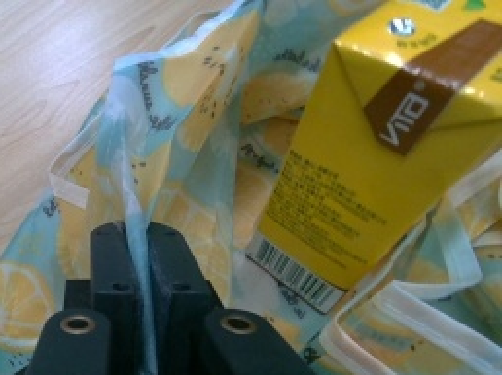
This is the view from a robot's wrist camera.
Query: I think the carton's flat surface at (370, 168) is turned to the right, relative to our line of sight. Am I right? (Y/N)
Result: N
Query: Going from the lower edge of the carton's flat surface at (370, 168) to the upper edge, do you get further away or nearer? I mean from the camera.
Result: nearer
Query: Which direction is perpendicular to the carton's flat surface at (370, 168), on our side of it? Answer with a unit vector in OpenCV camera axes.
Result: (-0.56, 0.56, -0.61)
